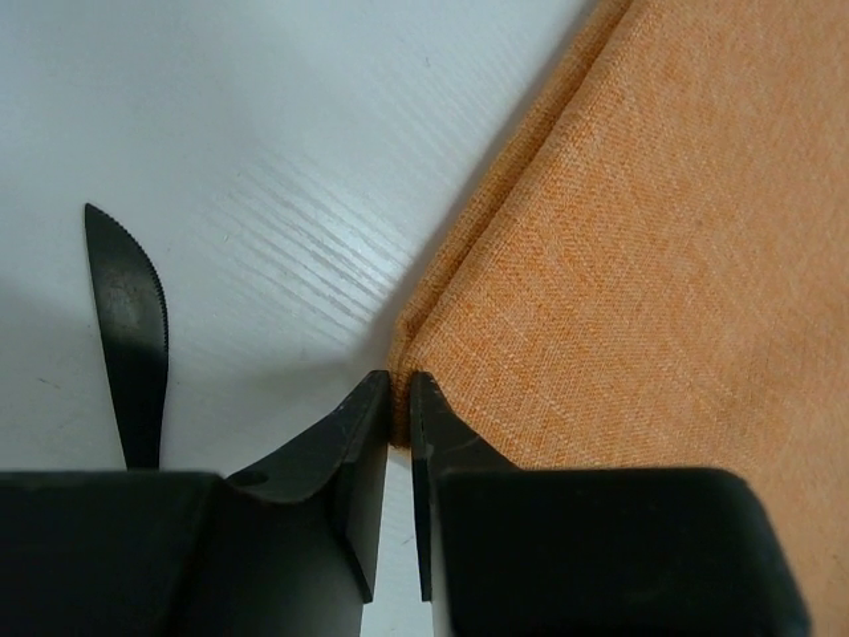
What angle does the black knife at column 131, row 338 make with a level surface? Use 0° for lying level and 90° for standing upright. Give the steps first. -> Ends: upper column 112, row 204; lower column 150, row 469
Axis, lower to upper (right, down, forward): (-0.05, -0.99, -0.15)
Up: (0.49, 0.11, -0.87)
Result: 0°
